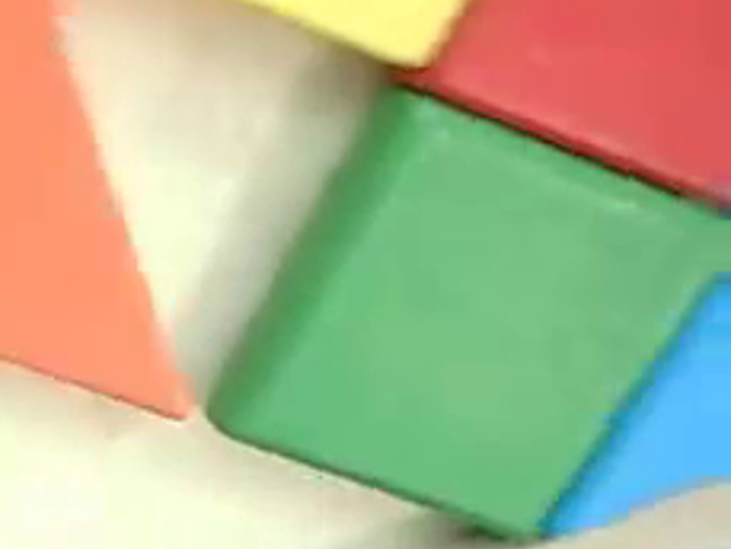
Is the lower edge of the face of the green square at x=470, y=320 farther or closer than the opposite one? Farther
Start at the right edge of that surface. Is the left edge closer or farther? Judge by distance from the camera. Closer
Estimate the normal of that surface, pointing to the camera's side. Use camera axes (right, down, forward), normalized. x=0.39, y=0.32, z=-0.86
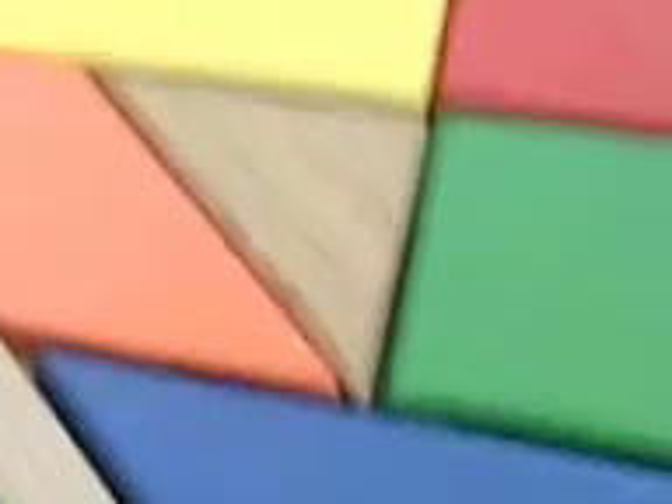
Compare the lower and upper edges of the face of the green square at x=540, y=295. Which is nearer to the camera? Lower
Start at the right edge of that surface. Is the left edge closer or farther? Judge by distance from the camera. Closer
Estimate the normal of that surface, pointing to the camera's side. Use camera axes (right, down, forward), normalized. x=0.12, y=-0.49, z=-0.87
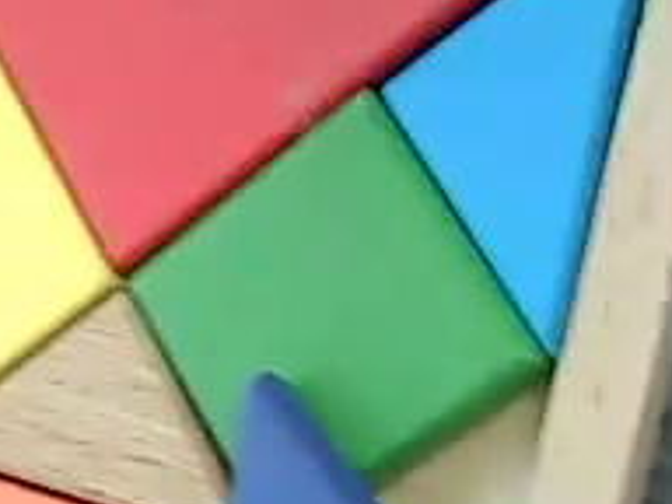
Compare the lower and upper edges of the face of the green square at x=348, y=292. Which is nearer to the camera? Lower
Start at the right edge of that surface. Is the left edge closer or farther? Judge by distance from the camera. Farther
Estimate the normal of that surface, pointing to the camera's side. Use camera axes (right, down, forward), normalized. x=-0.38, y=-0.16, z=-0.91
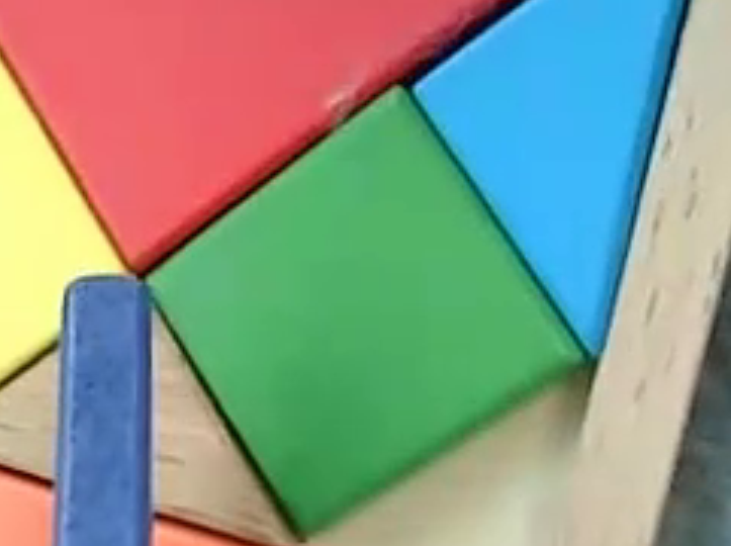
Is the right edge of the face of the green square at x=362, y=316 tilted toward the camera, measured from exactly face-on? Yes
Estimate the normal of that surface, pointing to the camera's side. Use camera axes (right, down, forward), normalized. x=-0.25, y=-0.10, z=-0.96
